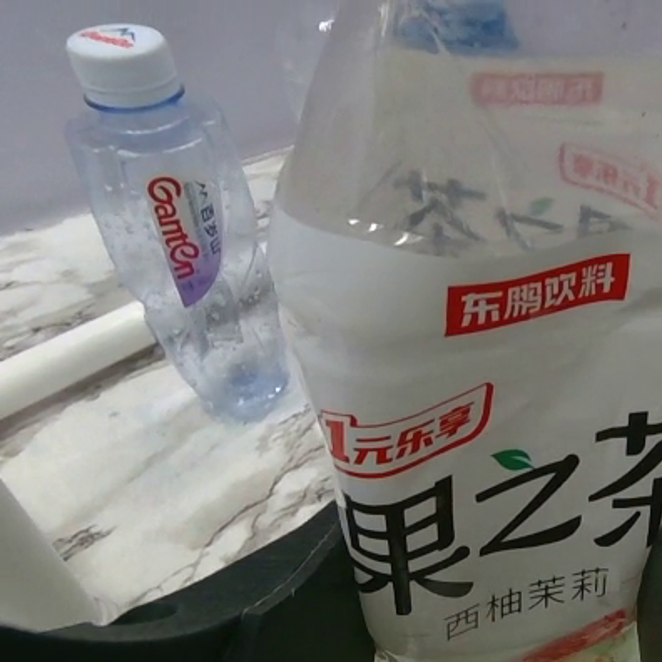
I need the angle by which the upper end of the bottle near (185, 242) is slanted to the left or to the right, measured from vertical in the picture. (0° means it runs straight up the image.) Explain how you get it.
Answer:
Ends: upper (103, 25); lower (252, 420)
Result: Left by 21°
